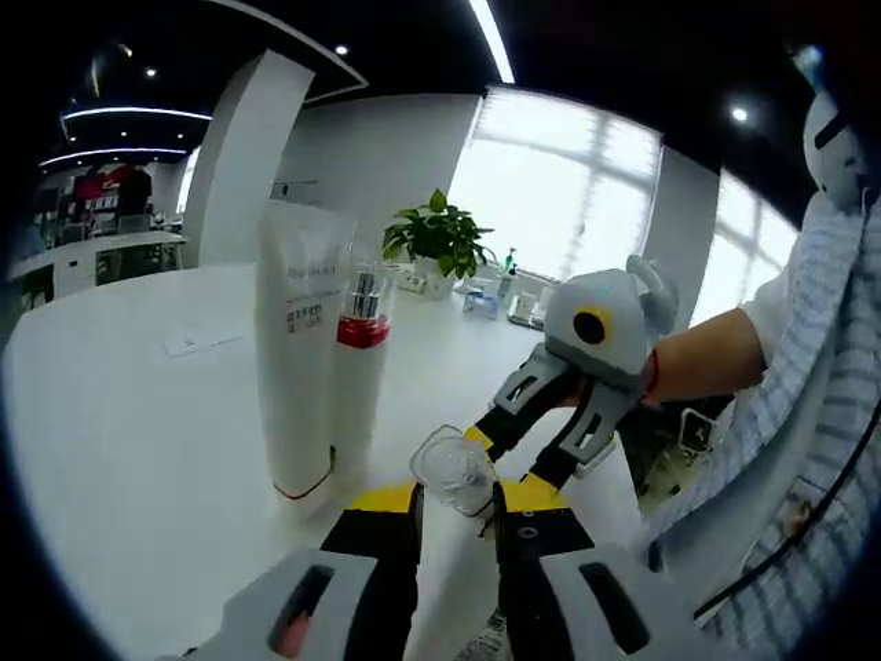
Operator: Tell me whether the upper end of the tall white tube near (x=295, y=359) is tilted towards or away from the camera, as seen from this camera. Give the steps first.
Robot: Ends: upper (x=316, y=205); lower (x=305, y=514)
Axis, lower to upper (right, down, forward): (0.23, -0.94, -0.26)
Result: towards
